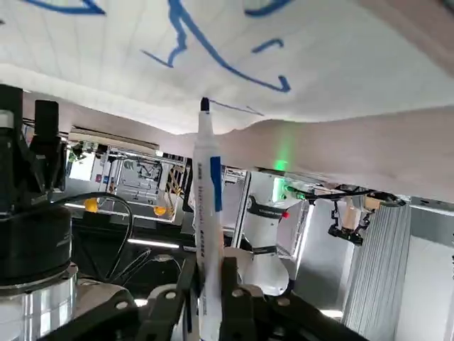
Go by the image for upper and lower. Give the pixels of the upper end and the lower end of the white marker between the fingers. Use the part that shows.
(203, 97) and (213, 340)
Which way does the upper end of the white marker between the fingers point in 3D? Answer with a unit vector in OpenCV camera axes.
x=-0.03, y=-0.99, z=-0.15
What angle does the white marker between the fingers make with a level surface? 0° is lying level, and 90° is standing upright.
75 deg.
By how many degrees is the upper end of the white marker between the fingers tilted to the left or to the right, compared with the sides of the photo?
To the left by 2 deg.
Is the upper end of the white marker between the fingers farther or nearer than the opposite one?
Nearer.
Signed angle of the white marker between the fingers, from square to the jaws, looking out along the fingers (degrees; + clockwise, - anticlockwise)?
-1
